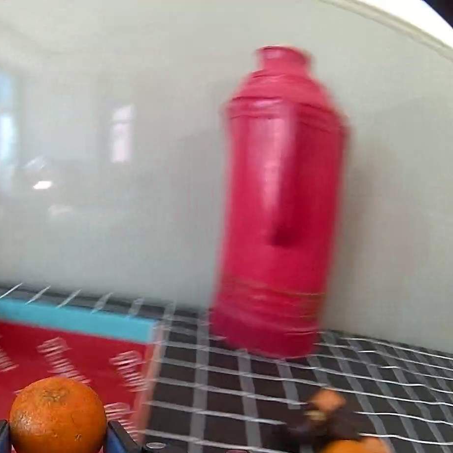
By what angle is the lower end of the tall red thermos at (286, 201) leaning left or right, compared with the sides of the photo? 5° left
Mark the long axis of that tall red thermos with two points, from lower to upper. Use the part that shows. (259, 355) and (285, 46)
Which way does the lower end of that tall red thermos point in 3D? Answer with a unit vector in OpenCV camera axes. x=-0.12, y=0.98, z=0.15
